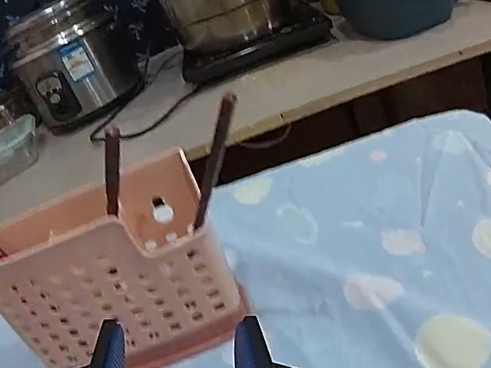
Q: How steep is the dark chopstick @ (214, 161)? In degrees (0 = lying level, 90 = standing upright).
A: 55°.
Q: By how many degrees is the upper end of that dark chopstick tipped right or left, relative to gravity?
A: 28° right.
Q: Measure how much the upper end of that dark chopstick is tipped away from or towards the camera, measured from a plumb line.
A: 25° towards the camera.
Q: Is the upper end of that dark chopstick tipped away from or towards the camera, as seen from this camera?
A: Towards the camera.
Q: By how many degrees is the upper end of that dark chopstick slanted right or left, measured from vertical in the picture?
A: 14° right.
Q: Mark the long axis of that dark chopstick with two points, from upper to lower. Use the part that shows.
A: (231, 92) and (197, 231)
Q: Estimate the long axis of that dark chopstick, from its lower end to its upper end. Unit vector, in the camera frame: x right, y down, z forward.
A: [0.22, -0.67, -0.71]
